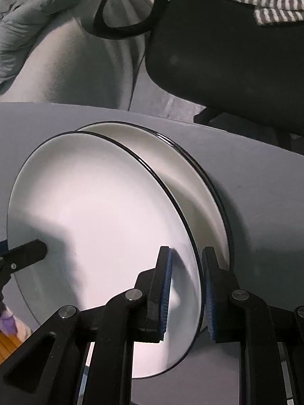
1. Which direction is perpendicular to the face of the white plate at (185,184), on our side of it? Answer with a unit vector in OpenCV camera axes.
(-0.42, 0.09, -0.90)
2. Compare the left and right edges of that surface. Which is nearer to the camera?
The right edge
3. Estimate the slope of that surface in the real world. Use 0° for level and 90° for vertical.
2 deg
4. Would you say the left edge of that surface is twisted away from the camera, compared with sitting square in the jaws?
Yes
